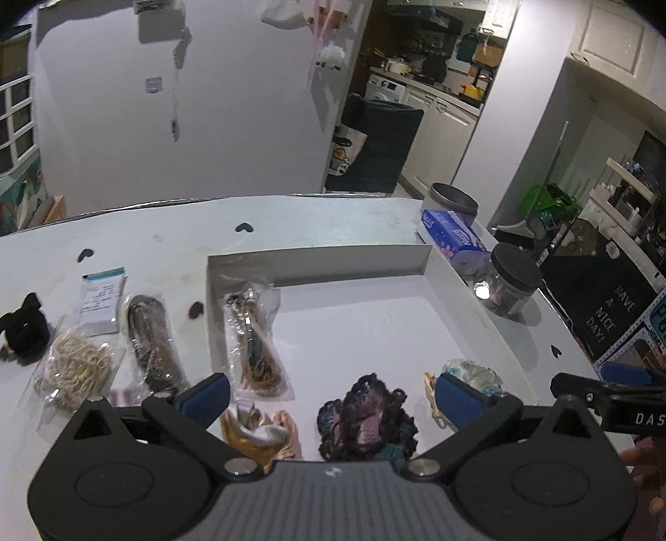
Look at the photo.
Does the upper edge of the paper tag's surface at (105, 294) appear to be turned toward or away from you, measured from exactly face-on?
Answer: Away from me.
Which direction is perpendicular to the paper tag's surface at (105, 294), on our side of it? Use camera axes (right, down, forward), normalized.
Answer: x=0.15, y=-0.74, z=-0.65
